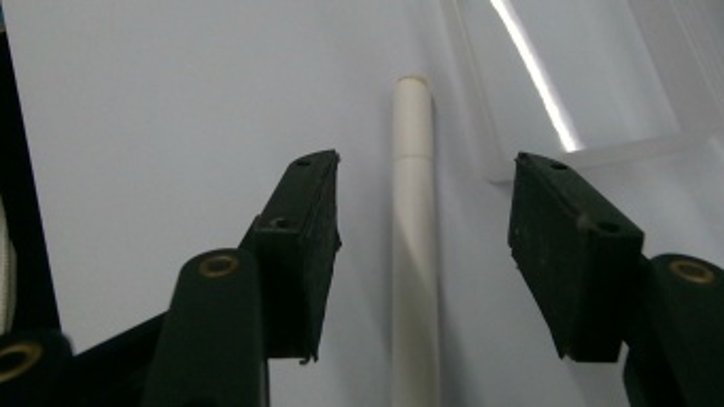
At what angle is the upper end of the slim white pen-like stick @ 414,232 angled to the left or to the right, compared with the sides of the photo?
1° to the left.
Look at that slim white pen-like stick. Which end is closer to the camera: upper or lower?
The lower end.
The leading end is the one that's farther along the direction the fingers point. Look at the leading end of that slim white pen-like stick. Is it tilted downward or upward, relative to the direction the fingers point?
Upward.
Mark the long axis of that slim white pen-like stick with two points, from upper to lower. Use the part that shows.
412,77 and 416,406
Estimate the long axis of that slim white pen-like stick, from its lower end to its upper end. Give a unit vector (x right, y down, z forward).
(0.02, -0.97, 0.22)
